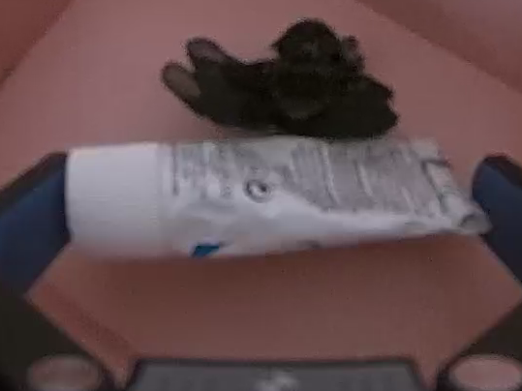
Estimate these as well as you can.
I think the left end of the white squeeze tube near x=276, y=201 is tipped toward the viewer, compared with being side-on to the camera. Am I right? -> Yep.
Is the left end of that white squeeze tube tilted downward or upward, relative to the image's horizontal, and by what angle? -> Downward by 4 degrees.
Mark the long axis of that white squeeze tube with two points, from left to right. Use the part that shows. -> x=65, y=210 and x=485, y=180
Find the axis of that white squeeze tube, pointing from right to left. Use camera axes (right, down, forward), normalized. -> (-0.99, 0.07, -0.11)
